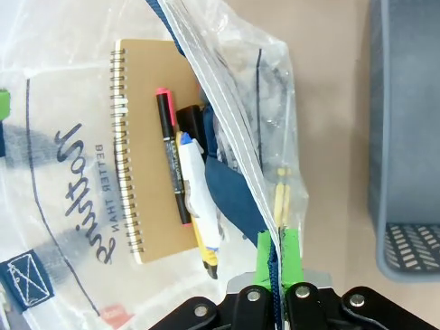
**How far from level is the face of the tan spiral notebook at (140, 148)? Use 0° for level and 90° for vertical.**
45 degrees

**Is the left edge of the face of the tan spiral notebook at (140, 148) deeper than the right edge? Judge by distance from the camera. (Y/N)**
N

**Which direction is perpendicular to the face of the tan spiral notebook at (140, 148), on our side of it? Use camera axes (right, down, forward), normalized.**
x=0.47, y=0.02, z=-0.88

